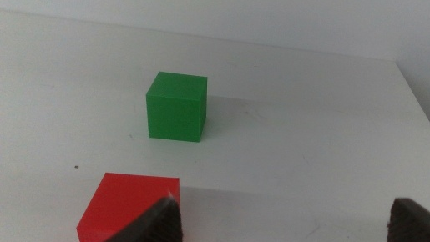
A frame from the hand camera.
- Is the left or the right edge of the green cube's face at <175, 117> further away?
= the left edge
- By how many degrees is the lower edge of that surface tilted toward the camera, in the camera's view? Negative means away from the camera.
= -34
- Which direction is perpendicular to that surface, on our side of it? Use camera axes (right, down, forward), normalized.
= (-0.12, 0.56, -0.82)
